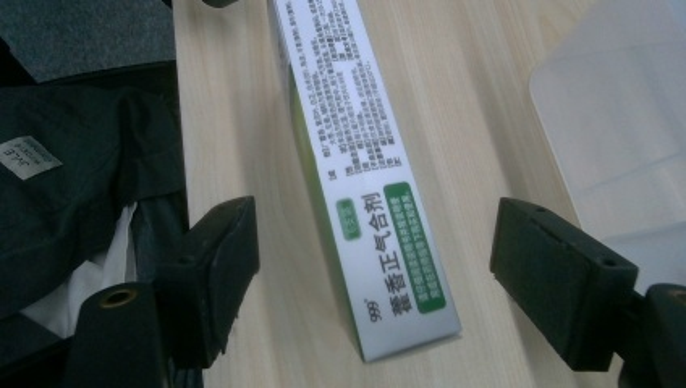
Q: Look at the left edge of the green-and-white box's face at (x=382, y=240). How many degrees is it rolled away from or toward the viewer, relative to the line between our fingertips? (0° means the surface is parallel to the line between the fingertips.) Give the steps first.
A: Normal (right, down, forward): [0.08, -0.21, -0.97]
Line between the fingertips: [1.00, 0.01, 0.01]
Result: toward by 4°
